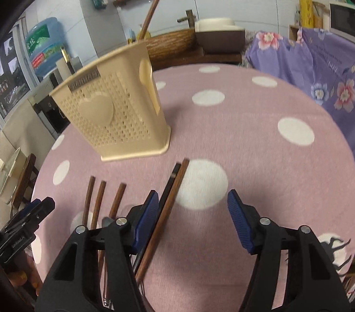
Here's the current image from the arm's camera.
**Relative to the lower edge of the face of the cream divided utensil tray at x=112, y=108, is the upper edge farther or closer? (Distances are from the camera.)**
Closer

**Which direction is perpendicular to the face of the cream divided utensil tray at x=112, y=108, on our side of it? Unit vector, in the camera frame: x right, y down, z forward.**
[-0.04, 0.81, -0.59]

